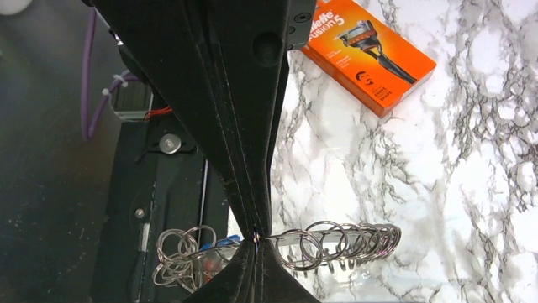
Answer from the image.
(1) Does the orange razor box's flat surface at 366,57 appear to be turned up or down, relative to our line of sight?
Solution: up
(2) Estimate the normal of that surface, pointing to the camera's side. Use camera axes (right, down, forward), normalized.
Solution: (-0.10, -0.45, -0.89)
